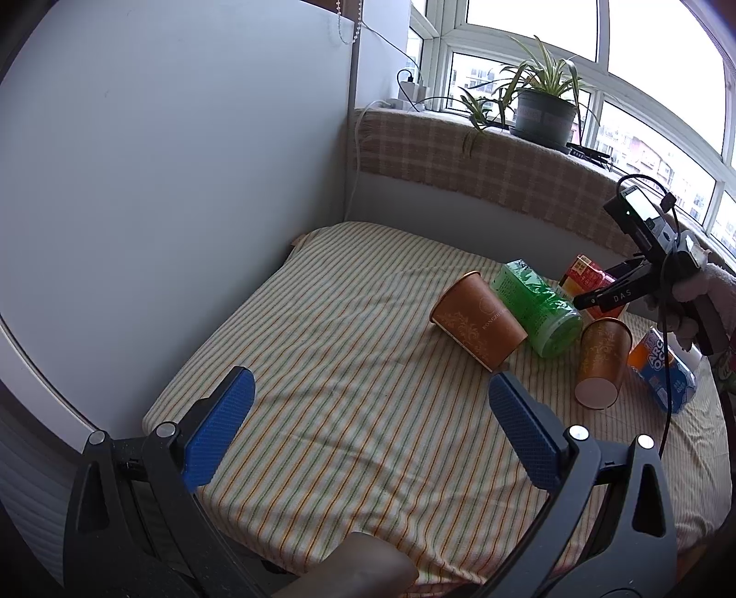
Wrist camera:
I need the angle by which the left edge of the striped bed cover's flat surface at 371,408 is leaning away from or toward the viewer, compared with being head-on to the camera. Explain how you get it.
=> Normal (right, down, forward): [0.08, -0.76, -0.65]
Result: toward the viewer by 6°
